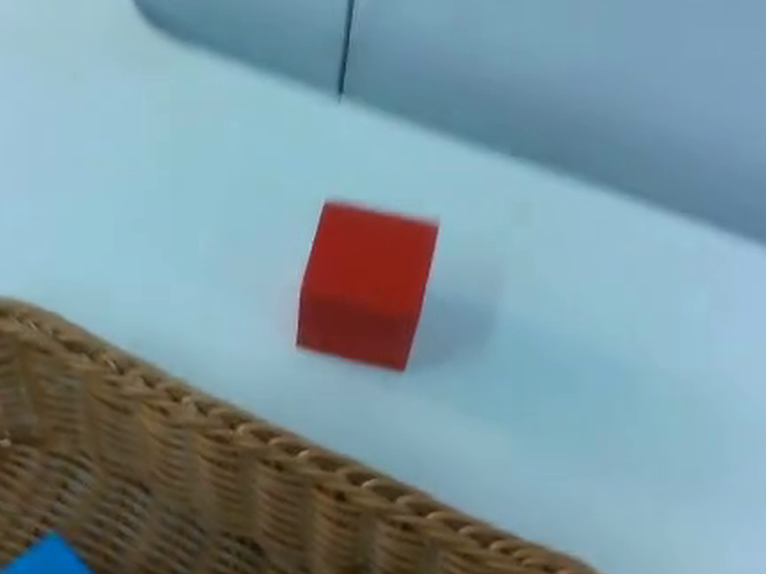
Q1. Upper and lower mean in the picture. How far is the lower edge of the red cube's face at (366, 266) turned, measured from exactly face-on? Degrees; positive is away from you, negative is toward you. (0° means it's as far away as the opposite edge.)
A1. -31

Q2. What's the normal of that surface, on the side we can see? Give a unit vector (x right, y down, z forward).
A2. (0.10, -0.50, -0.86)

